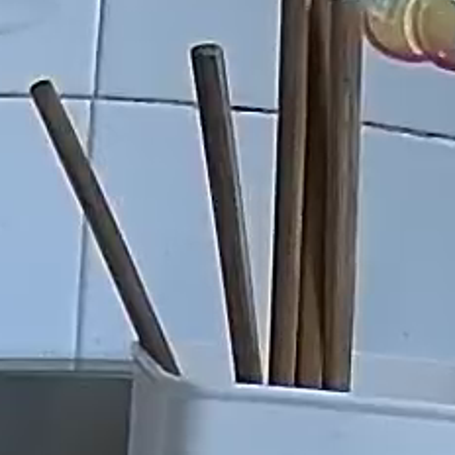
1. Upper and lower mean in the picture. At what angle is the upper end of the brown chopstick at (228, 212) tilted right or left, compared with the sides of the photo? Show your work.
Ends: upper (206, 43); lower (249, 383)
Result: left by 7°
